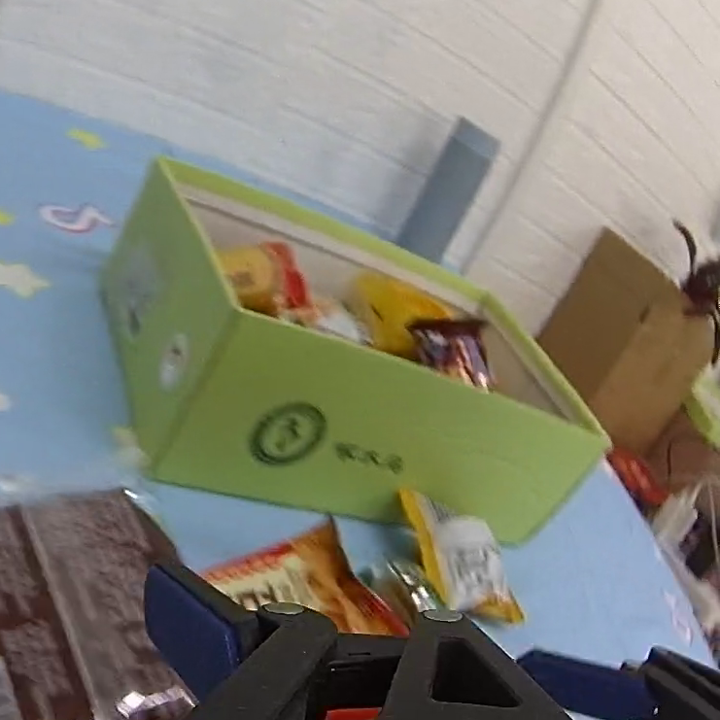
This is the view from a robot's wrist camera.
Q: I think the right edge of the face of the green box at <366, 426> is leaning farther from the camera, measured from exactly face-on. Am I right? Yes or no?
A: yes
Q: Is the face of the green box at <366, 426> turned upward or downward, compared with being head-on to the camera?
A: down
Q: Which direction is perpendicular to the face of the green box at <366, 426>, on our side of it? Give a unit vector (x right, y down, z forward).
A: (0.39, 0.60, -0.70)
